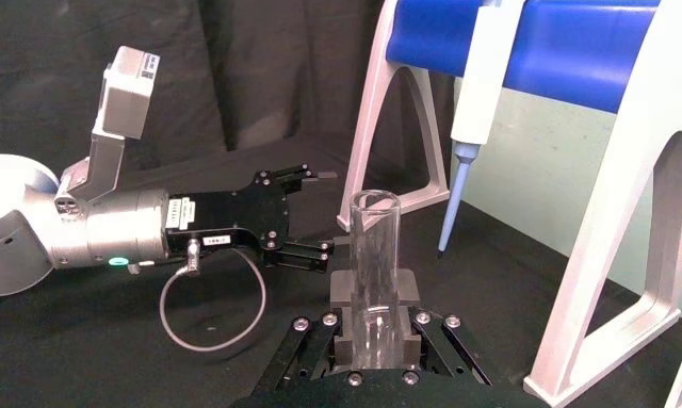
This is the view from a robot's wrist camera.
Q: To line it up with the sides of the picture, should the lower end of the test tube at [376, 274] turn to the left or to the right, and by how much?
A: 0°
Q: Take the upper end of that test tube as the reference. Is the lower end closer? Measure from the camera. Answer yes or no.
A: no
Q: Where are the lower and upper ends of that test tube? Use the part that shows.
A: [376, 368] and [376, 190]
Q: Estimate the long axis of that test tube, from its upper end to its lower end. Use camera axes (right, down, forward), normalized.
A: (0.02, 0.94, 0.35)
